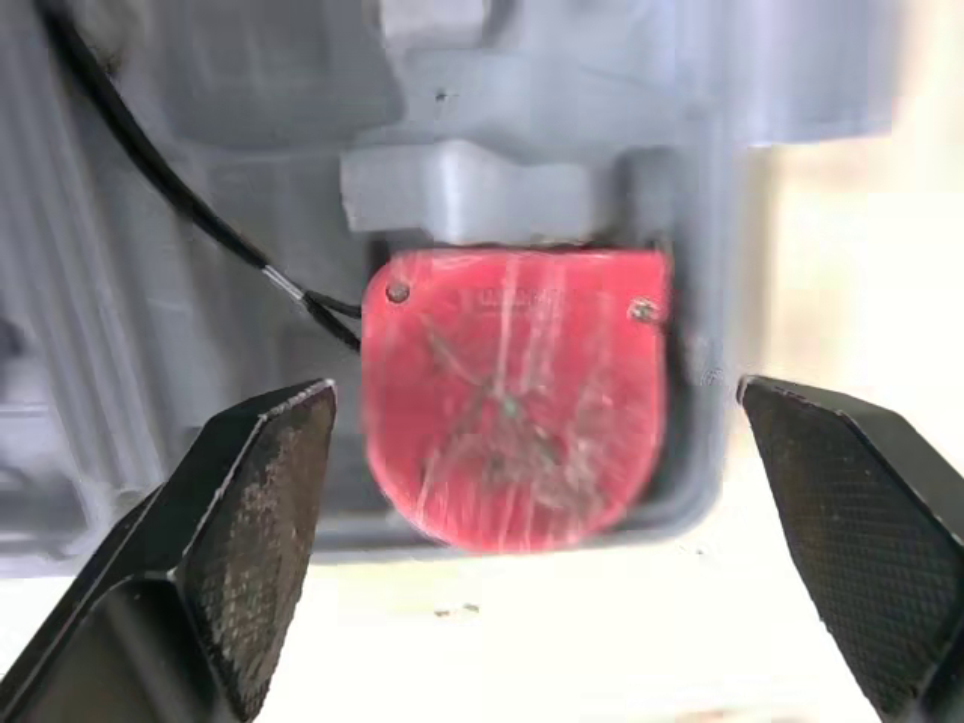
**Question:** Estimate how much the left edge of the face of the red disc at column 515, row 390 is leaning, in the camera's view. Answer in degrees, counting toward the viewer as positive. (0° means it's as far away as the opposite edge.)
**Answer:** 5

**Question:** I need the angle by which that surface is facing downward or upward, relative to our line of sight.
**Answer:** Downward by 7 deg.

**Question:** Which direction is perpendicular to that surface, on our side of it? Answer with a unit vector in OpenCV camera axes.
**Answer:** (0.04, 0.08, -1.00)

